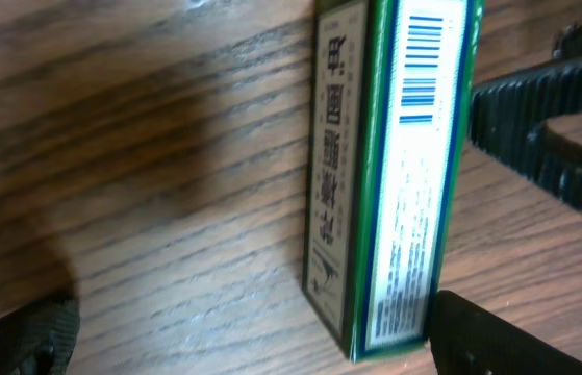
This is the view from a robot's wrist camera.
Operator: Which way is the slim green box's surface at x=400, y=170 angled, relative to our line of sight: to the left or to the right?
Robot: to the right
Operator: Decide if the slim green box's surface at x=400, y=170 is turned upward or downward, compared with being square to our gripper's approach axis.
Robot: upward
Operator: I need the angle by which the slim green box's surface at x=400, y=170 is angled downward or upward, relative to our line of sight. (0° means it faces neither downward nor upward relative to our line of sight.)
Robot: downward by 13 degrees
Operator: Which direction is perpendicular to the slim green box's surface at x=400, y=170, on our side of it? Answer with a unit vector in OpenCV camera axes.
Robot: [0.28, 0.23, -0.93]
